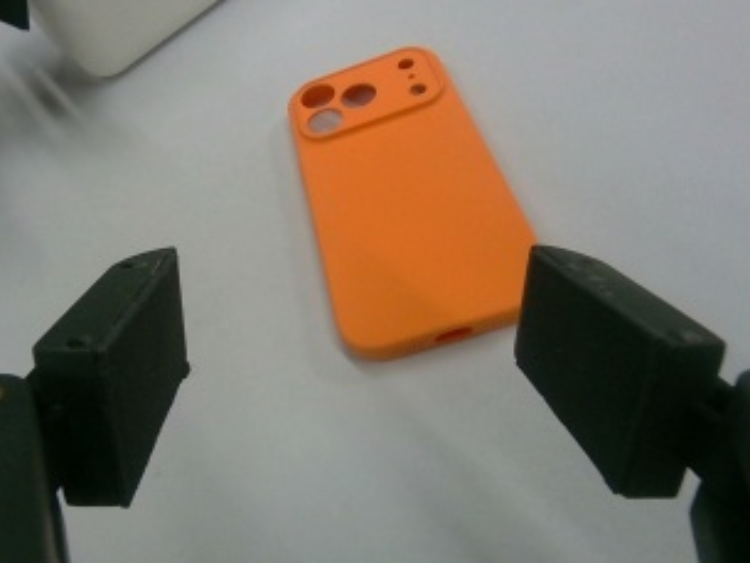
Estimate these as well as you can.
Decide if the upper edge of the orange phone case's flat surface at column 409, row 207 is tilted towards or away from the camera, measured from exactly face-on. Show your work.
Normal (right, down, forward): x=-0.20, y=-0.53, z=-0.83
Result: away
